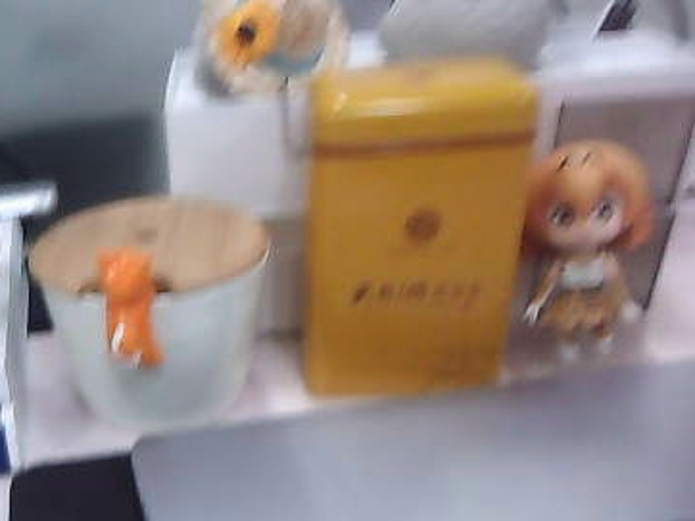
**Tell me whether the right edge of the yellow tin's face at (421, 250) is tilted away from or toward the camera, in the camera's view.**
Away

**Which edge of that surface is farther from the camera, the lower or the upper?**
The lower edge

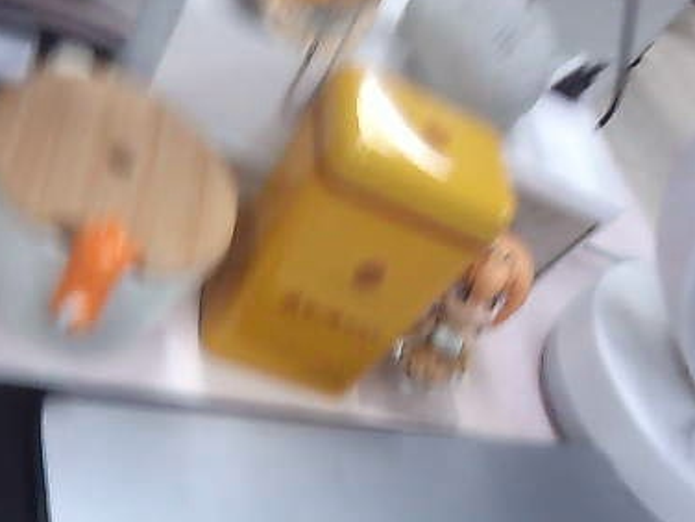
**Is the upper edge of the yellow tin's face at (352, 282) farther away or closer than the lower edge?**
Closer

